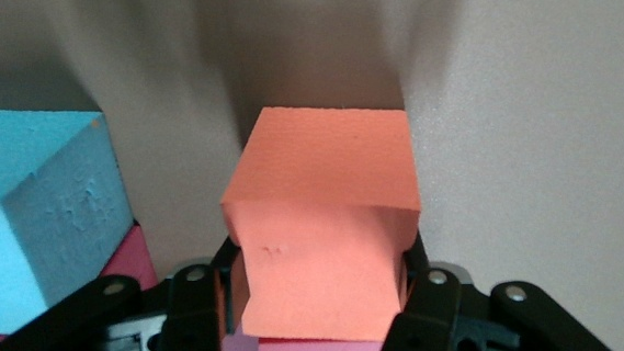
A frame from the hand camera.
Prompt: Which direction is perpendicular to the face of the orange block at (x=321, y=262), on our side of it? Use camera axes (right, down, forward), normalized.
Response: [-0.12, 0.58, -0.80]

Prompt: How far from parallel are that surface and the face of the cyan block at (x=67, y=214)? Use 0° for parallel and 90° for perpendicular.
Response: 89°.

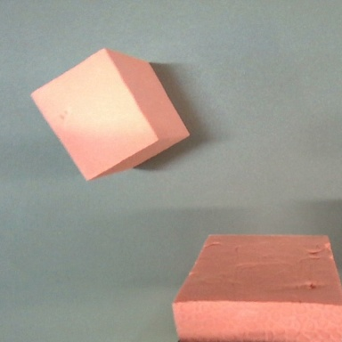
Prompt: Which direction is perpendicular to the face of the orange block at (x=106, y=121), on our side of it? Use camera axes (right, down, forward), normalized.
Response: [-0.37, 0.16, -0.91]

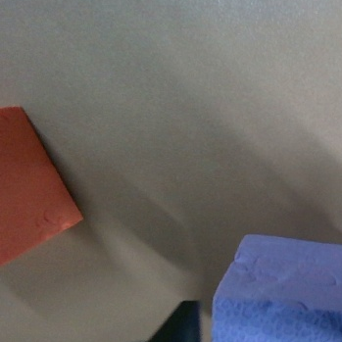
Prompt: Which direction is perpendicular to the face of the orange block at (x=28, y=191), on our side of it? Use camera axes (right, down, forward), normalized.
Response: [0.82, -0.33, -0.46]

